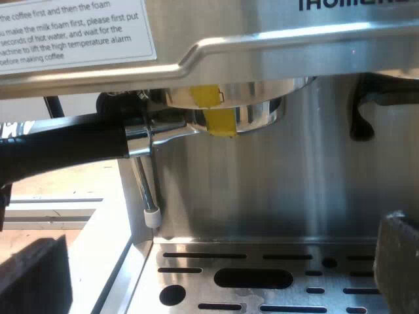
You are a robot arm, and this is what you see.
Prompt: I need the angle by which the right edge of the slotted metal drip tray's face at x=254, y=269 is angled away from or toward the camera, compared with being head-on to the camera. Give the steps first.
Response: Normal (right, down, forward): (-0.13, -0.87, -0.48)
Result: toward by 5°

